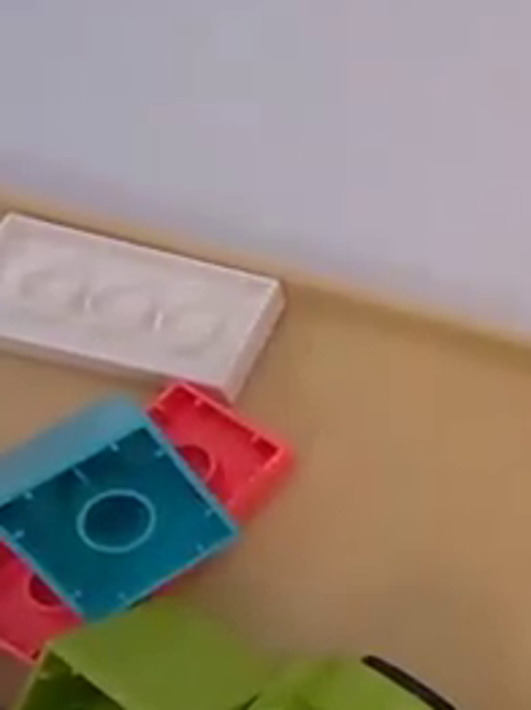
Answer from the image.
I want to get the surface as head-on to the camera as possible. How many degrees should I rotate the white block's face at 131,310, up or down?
Turn it down by 35°.

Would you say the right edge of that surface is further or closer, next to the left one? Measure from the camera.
Closer.

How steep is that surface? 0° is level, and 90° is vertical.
3°.

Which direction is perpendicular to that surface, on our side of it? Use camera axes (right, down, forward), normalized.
(-0.19, -0.52, -0.83)

